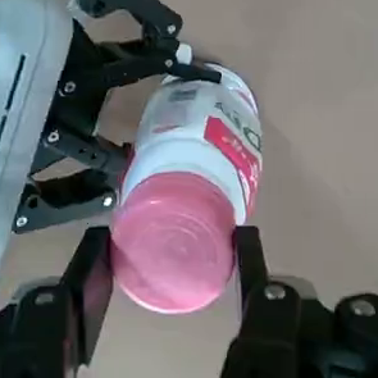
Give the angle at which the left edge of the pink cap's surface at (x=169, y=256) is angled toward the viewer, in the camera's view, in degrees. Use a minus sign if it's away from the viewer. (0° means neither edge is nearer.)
-8
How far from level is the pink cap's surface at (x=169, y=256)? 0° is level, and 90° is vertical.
9°.
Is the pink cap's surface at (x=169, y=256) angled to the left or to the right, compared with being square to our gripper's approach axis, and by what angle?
Left by 3°.
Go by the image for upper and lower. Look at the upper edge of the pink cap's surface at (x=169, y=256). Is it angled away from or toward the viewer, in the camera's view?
Toward.
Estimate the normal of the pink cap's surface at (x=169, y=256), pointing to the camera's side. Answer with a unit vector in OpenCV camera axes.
(-0.09, 0.21, -0.97)
